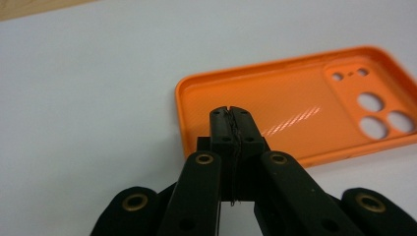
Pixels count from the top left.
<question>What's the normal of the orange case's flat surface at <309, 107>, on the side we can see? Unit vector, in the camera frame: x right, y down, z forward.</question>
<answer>(-0.01, -0.51, -0.86)</answer>
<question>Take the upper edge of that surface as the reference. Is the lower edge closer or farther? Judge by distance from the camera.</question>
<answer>closer</answer>
